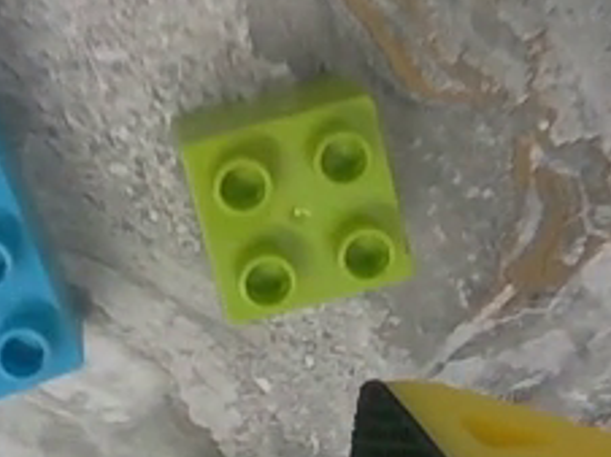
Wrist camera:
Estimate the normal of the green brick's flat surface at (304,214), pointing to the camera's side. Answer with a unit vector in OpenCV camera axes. x=0.13, y=0.28, z=-0.95
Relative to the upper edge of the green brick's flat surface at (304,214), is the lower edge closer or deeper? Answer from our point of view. deeper
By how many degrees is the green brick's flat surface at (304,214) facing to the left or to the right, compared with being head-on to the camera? 7° right
